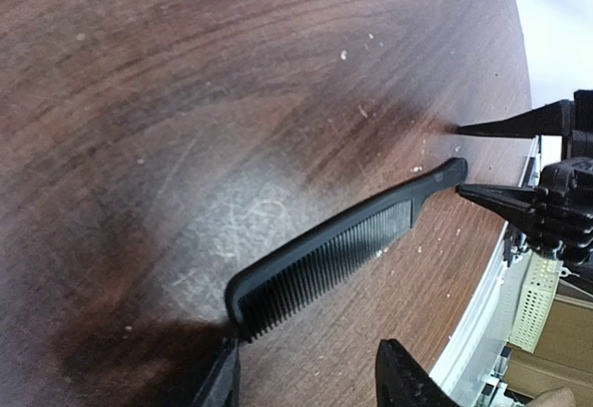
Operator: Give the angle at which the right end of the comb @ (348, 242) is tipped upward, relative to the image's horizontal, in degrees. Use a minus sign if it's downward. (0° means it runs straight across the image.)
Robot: 34
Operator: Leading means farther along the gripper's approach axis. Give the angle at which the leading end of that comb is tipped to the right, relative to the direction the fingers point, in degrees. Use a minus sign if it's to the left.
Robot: 47
